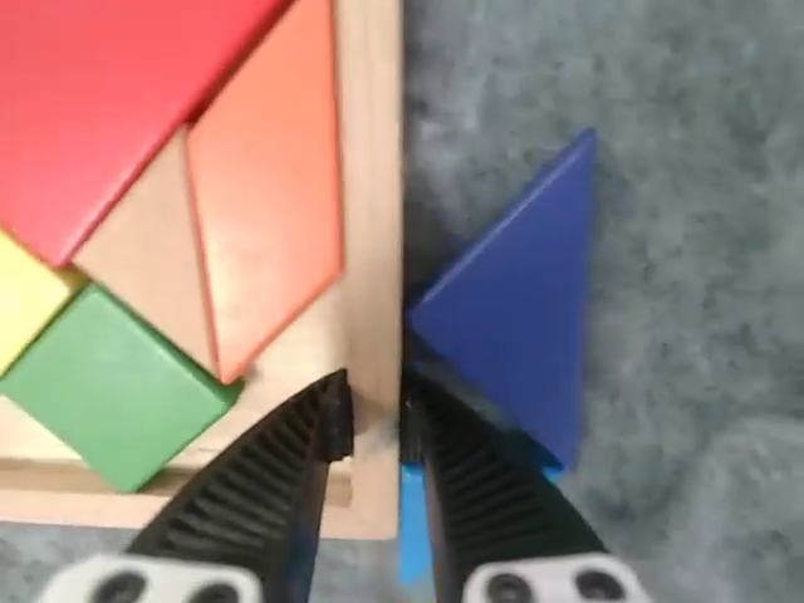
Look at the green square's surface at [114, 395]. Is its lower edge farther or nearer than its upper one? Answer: farther
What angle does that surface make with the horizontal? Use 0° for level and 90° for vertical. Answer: 1 degree
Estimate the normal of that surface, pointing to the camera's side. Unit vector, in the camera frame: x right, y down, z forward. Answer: [-0.05, 0.36, -0.93]
